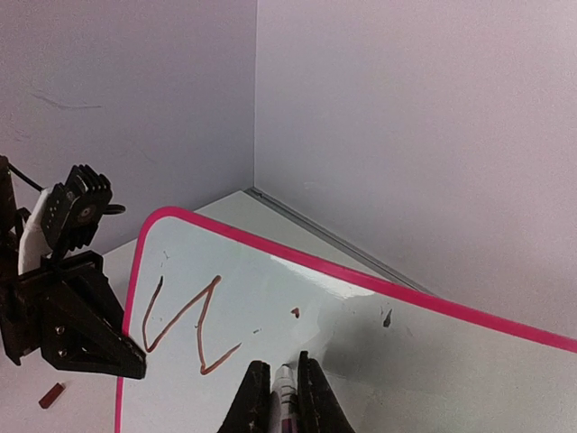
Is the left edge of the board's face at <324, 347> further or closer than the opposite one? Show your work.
Normal (right, down, forward): [-0.33, -0.07, -0.94]
Result: Further
